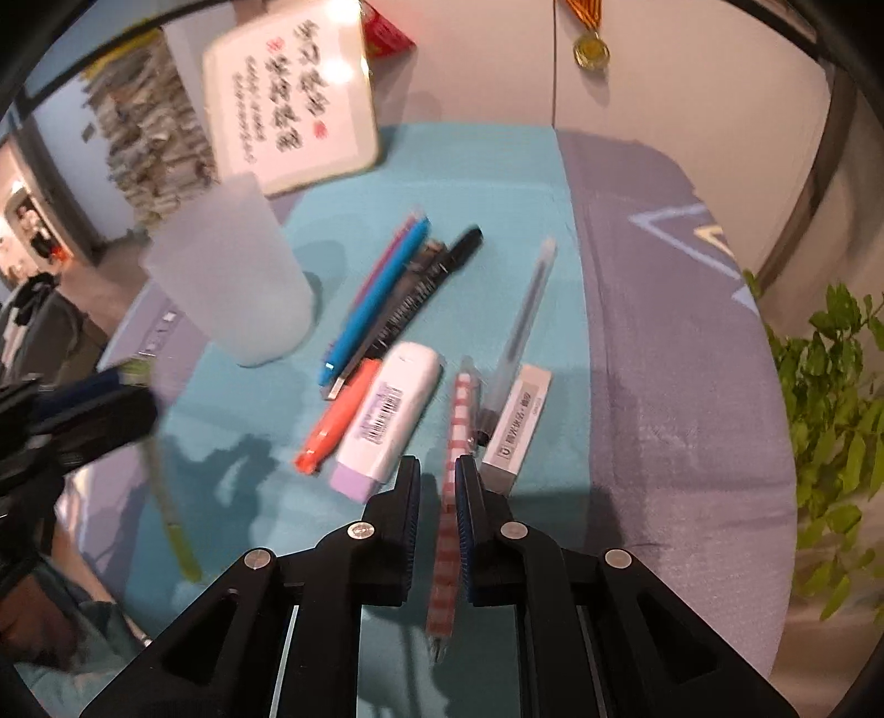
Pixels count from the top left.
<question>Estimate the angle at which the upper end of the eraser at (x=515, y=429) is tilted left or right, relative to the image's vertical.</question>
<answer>20° right.</answer>
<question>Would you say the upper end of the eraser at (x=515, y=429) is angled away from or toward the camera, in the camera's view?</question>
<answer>Away.</answer>
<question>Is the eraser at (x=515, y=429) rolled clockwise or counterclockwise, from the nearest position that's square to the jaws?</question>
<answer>Clockwise.</answer>
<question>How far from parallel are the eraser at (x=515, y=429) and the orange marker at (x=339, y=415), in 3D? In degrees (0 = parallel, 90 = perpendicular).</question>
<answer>8°.</answer>
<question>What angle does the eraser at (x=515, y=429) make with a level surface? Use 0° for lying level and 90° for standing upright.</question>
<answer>3°.</answer>
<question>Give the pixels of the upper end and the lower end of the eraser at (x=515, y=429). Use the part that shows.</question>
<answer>(x=536, y=366) and (x=492, y=491)</answer>
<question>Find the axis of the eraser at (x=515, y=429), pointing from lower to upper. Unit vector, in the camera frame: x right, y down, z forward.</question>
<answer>(0.40, -0.77, 0.50)</answer>
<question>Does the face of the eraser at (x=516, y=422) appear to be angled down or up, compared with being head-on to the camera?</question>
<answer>Up.</answer>
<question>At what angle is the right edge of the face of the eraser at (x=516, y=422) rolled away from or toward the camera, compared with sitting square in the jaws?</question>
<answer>10° toward.</answer>
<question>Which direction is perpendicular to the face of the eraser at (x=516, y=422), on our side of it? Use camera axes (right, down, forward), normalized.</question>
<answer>(-0.16, -0.61, -0.78)</answer>
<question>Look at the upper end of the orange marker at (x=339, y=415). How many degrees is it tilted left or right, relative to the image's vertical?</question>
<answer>33° right.</answer>
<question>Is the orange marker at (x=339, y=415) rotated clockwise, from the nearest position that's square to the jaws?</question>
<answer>Yes.</answer>
